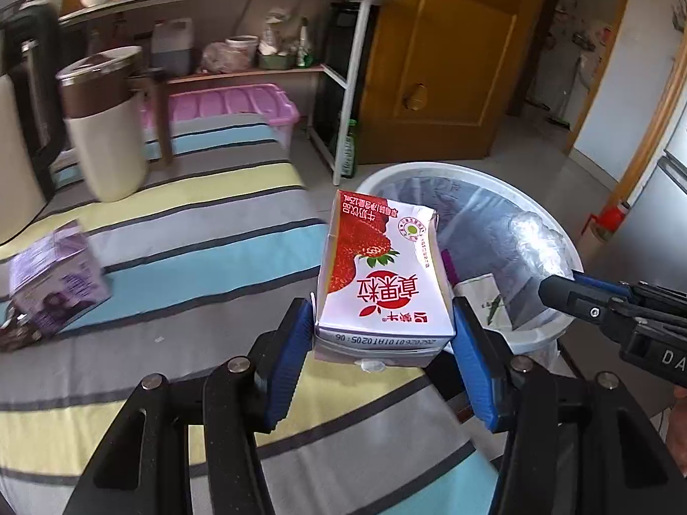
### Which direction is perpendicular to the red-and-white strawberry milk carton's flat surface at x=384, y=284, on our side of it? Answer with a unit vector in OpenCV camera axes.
x=0.13, y=-0.64, z=-0.76

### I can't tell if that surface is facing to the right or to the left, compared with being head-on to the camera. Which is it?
Right

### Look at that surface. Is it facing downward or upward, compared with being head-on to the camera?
Up

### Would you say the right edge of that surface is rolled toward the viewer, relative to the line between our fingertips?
Nope

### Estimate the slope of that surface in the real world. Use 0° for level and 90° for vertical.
3 deg

